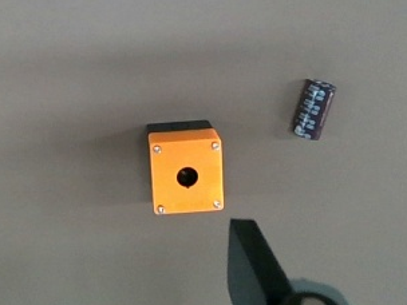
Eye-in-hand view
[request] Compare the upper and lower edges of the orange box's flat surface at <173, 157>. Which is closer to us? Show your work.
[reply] Normal (right, down, forward): [0.16, 0.35, -0.92]
Result: The upper edge
